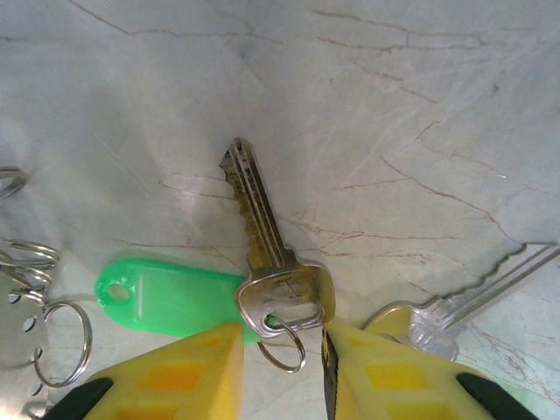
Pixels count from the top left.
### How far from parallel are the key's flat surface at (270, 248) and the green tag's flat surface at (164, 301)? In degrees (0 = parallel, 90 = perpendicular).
1°.

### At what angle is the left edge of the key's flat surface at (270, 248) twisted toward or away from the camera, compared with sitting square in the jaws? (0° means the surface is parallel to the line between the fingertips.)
Away by 5°.

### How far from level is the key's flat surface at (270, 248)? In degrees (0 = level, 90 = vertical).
3°.

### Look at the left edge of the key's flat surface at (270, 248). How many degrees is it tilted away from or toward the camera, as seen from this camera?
Away by 7°.

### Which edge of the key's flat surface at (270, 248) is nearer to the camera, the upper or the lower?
Upper.

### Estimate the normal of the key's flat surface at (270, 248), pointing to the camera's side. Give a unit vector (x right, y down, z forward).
(-0.08, 0.39, -0.92)

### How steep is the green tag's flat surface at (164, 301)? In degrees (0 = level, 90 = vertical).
4°.

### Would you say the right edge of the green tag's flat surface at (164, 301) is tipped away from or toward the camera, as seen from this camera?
Toward.

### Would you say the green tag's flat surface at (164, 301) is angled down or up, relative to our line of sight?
Down.

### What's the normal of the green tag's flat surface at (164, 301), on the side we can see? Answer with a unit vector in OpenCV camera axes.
(-0.10, 0.39, -0.92)

